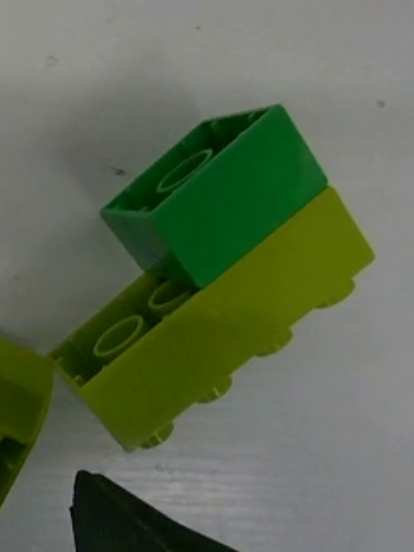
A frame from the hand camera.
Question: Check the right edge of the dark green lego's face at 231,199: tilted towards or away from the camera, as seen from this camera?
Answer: away

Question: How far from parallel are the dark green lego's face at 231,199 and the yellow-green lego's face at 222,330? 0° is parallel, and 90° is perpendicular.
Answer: 1 deg

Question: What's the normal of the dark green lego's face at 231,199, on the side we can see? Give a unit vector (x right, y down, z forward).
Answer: [0.42, 0.12, -0.90]

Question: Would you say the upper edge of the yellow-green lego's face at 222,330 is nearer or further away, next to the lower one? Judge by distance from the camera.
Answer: nearer

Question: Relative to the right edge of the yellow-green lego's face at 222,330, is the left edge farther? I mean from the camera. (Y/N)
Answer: N

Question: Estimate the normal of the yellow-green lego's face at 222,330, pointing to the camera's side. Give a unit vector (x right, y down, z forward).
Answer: [0.42, 0.13, -0.90]

